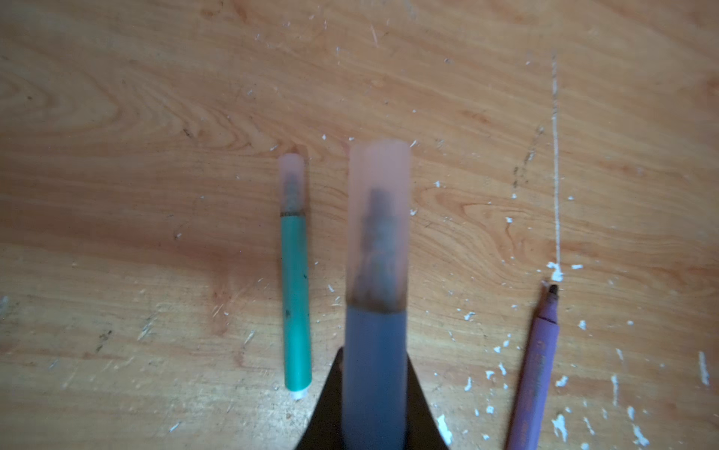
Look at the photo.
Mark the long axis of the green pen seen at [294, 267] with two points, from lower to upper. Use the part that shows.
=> [299, 399] and [291, 153]
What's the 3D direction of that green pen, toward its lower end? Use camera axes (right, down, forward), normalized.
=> [0.05, 1.00, -0.05]
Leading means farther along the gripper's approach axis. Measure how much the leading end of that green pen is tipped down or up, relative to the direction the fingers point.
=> Up by 59°
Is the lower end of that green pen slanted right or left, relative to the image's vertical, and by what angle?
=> Right by 2°
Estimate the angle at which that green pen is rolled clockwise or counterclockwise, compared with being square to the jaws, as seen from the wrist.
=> Counterclockwise by 3°
